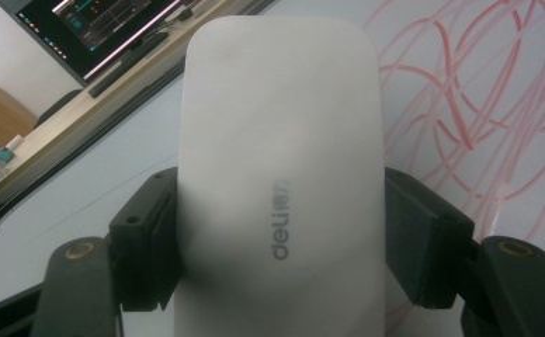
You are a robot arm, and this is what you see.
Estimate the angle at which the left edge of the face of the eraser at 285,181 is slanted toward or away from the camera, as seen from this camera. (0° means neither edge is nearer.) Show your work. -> Normal (right, down, forward): (0.05, -0.10, -0.99)
Result: 5 deg toward the camera.
